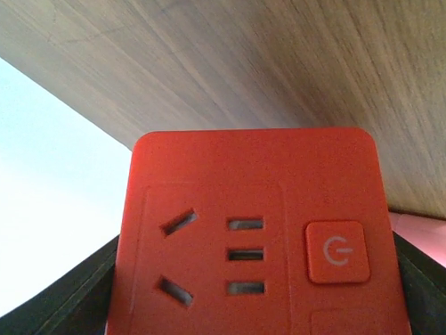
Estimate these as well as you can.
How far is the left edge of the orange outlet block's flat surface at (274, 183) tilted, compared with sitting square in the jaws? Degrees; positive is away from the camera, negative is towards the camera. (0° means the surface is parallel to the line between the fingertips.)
0
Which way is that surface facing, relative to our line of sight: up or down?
Up
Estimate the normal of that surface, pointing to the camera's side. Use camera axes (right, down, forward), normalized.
[-0.11, -0.34, -0.94]
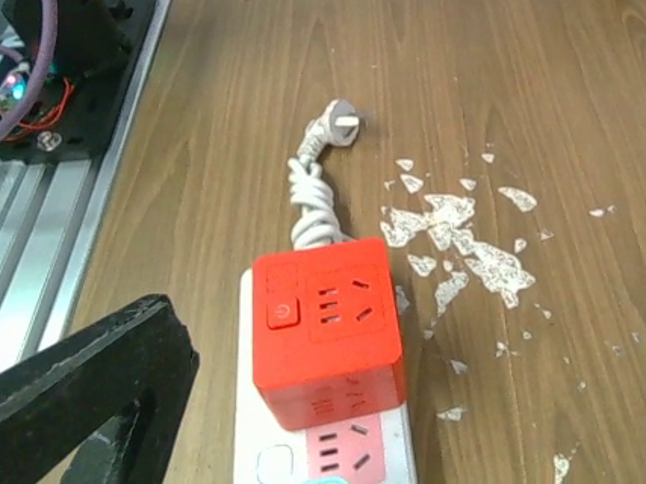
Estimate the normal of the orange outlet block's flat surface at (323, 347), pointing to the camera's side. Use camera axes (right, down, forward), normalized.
[-0.13, -0.49, -0.86]
